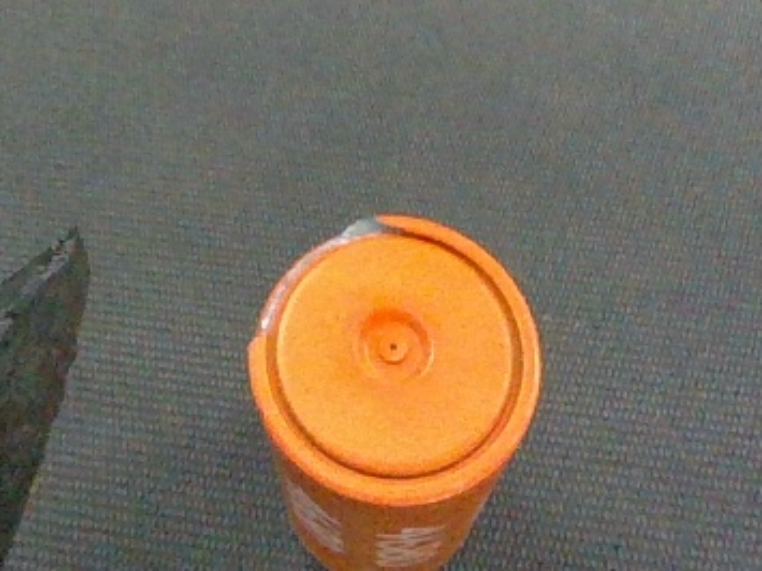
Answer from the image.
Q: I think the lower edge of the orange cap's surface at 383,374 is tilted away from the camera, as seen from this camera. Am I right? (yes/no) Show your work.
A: Normal (right, down, forward): x=0.04, y=-0.42, z=-0.91
Result: no
